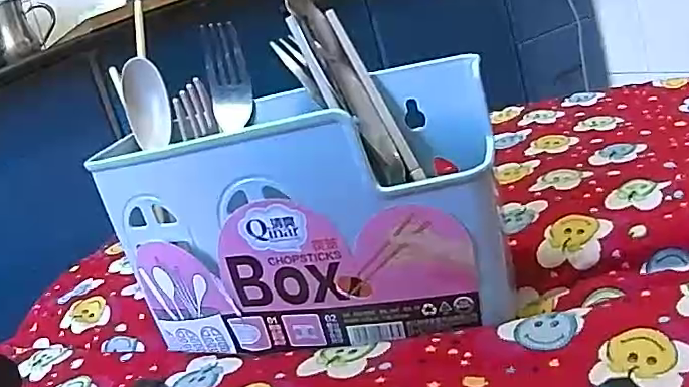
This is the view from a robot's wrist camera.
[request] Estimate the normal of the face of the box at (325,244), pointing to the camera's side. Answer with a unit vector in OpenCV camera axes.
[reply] x=-0.20, y=0.39, z=-0.90
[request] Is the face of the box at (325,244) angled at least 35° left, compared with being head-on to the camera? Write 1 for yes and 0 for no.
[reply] 0
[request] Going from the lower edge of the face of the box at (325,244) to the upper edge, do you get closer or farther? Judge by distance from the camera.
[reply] Closer
